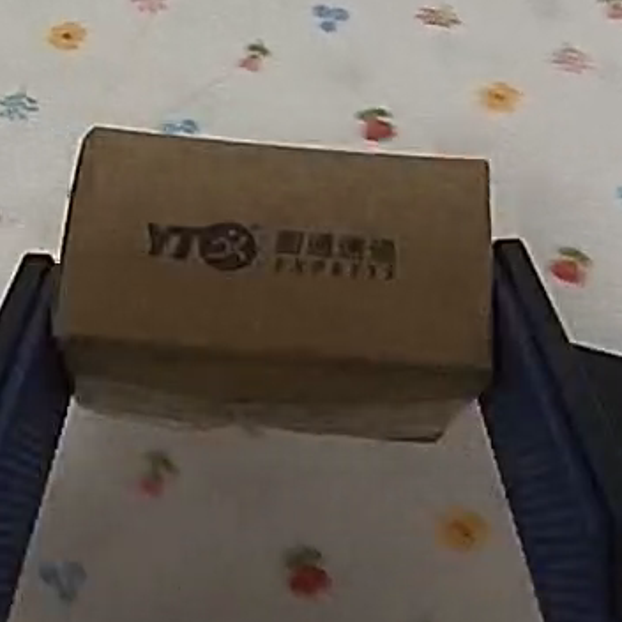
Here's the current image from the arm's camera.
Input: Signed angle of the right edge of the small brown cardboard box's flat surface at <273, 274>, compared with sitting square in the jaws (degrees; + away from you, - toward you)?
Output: -1
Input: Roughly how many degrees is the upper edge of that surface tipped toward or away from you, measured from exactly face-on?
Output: away from me by 20 deg
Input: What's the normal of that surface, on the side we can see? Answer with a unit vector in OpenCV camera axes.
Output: [0.03, -0.30, -0.95]
